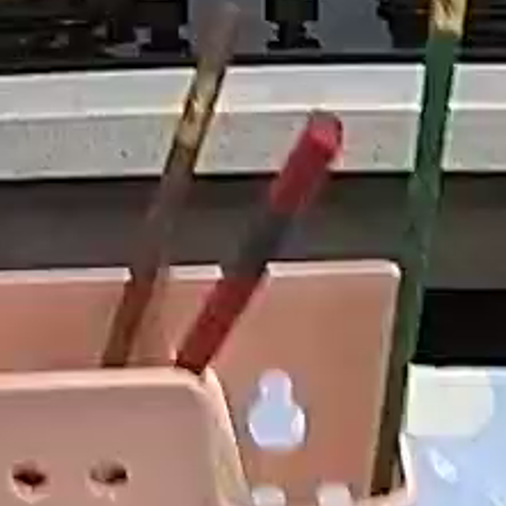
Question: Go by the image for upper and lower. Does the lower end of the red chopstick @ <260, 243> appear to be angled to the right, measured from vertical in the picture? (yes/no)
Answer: no

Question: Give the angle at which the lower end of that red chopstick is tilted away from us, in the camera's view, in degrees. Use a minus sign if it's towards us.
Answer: 36

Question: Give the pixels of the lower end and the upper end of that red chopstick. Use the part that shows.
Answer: <186, 371> and <335, 116>

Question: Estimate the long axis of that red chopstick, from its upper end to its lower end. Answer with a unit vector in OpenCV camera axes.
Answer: (-0.40, 0.70, 0.59)

